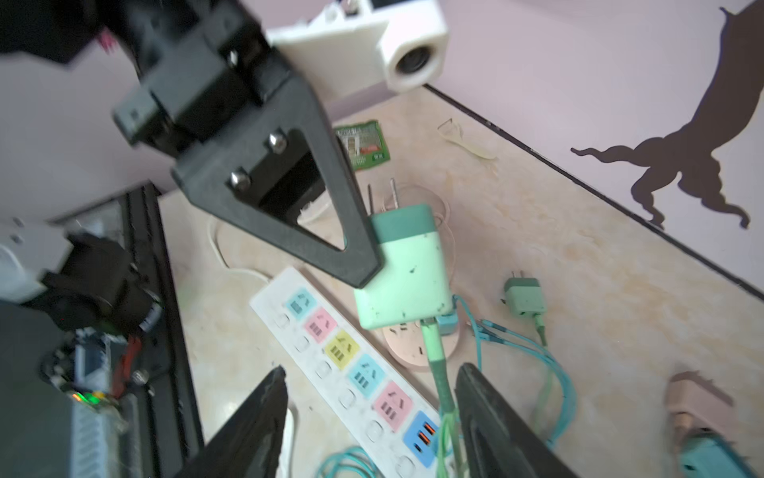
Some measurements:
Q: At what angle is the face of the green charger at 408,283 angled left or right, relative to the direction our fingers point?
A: left by 6 degrees
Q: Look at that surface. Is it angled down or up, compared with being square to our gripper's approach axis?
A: up
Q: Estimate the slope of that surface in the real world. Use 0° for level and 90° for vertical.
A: 33 degrees
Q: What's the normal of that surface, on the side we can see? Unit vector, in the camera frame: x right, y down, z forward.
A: [-0.03, -0.03, -1.00]
